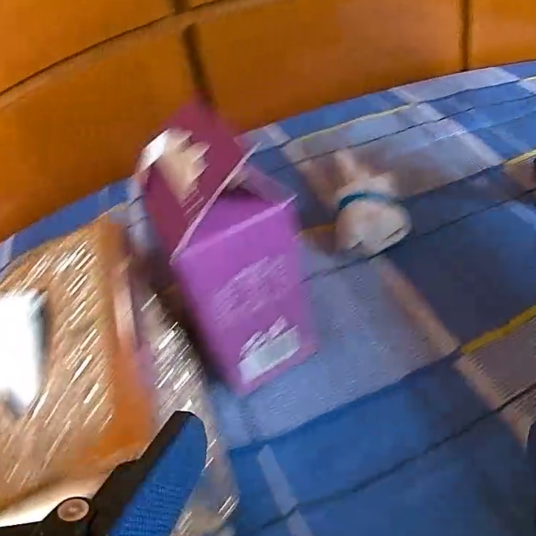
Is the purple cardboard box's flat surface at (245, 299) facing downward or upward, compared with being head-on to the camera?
Down.

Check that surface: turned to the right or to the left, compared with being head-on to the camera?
Right.

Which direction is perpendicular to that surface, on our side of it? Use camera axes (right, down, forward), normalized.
x=0.45, y=0.51, z=-0.73

